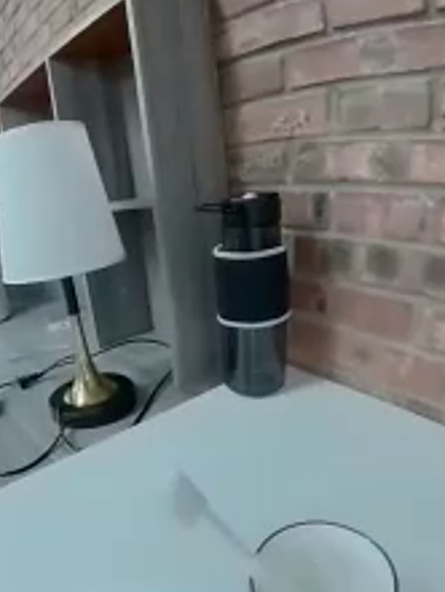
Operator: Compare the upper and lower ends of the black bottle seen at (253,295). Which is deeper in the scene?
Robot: Lower
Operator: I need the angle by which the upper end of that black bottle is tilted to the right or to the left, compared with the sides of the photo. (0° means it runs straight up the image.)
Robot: 1 degree left
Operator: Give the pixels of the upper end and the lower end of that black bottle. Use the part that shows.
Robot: (249,191) and (254,395)
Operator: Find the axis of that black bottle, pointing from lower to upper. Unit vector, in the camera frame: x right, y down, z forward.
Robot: x=-0.05, y=-0.97, z=-0.25
